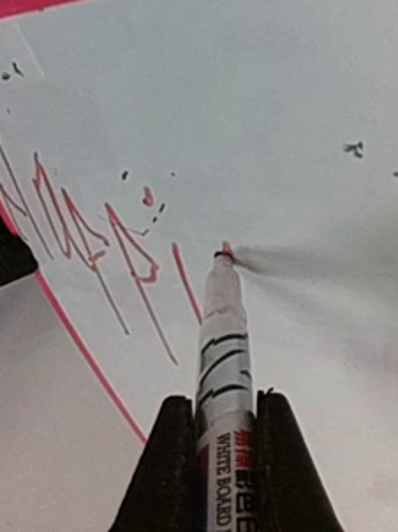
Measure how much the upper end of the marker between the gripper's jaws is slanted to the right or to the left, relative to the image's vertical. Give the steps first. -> Ends: upper (225, 252); lower (226, 531)
Result: 0°
